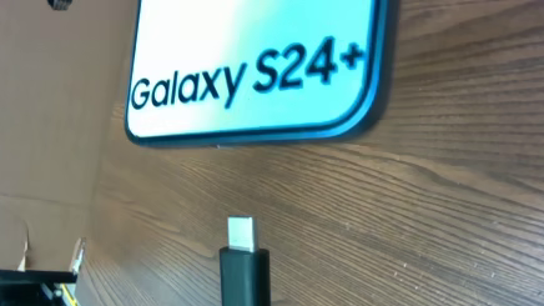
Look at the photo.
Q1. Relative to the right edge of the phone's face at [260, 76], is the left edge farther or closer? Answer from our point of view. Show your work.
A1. Normal (right, down, forward): (-0.59, -0.23, -0.78)
Result: Farther.

